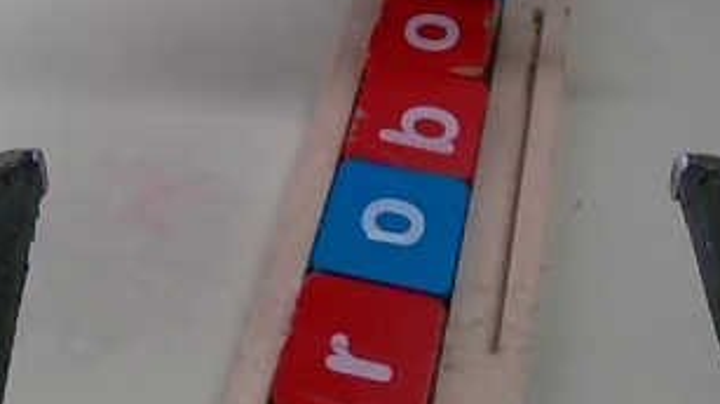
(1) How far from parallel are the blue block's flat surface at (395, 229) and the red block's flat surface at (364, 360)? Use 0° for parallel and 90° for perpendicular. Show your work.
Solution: Normal (right, down, forward): [0.05, -0.56, -0.83]
Other normal: [0.04, -0.53, -0.84]
Result: 2°
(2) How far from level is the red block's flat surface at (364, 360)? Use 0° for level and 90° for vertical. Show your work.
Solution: Normal (right, down, forward): [0.04, -0.53, -0.84]
Up: [0.07, -0.55, -0.83]
Result: 2°
